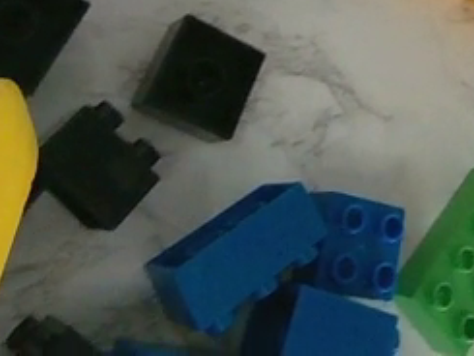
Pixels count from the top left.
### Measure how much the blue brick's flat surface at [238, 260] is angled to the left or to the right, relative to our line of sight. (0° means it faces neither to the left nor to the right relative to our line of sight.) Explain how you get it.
Normal (right, down, forward): (0.37, 0.00, -0.93)
Result: 22 degrees to the right

